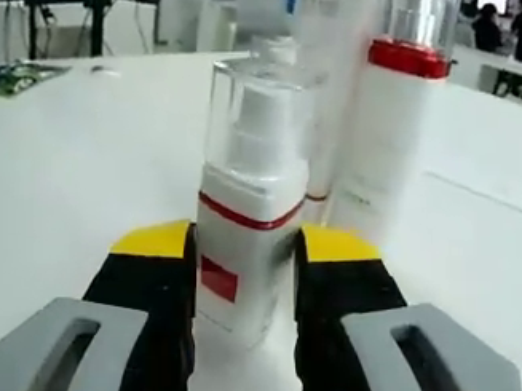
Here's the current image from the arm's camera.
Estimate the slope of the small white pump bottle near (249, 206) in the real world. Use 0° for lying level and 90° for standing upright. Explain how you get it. Ends: lower (228, 350); upper (267, 59)
Axis, upper to lower (right, down, forward): x=-0.12, y=0.87, z=0.47
Up: x=0.14, y=-0.82, z=-0.55
Result: 84°
